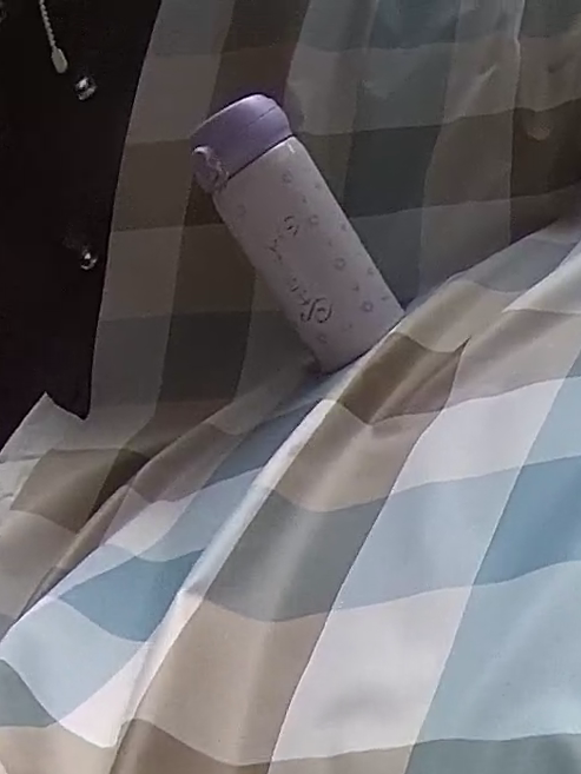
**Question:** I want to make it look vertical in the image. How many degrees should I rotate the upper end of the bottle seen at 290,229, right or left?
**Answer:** turn it 32 degrees right

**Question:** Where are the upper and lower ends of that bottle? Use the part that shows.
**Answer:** 219,110 and 367,350

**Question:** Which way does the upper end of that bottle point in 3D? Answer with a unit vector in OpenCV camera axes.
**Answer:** (-0.60, -0.78, -0.17)

